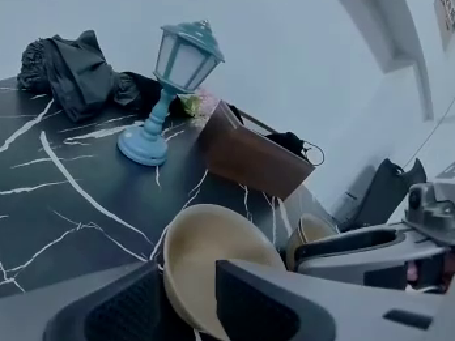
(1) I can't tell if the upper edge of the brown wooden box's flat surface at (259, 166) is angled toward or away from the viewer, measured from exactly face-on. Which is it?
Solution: toward
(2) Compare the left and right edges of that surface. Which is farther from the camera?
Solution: right
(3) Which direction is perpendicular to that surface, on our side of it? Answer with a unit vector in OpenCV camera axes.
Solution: x=0.25, y=0.61, z=-0.75
